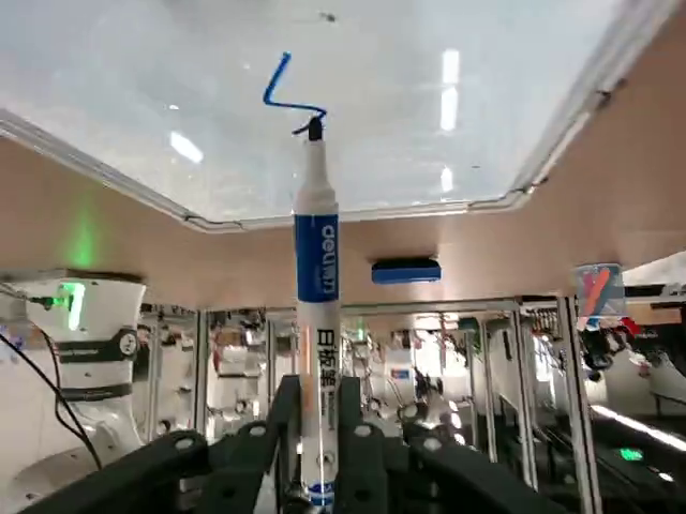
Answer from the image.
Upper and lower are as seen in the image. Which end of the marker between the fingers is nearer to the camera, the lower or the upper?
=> Upper.
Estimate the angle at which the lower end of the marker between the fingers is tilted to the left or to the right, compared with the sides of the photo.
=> Right by 1 deg.
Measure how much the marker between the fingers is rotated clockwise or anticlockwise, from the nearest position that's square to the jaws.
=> 0 deg.
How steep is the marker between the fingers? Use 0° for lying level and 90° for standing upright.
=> 70 deg.
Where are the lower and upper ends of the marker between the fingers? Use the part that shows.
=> (323, 509) and (315, 118)
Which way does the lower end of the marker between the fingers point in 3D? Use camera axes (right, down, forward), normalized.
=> (0.01, 0.99, 0.16)
